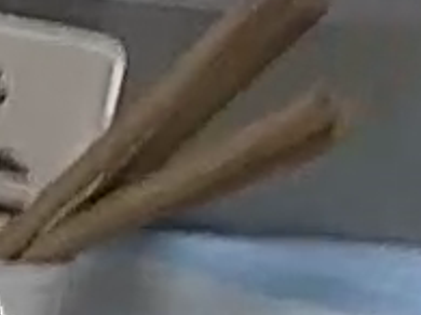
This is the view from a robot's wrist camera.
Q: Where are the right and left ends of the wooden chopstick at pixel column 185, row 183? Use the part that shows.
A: column 342, row 108 and column 26, row 252
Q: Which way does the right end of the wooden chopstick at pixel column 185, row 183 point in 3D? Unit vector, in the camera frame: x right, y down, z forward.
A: [0.62, -0.28, -0.73]
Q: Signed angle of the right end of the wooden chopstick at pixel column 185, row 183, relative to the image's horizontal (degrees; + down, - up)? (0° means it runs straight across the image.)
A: -24
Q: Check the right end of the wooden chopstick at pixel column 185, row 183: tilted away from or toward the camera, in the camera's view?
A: Toward the camera.
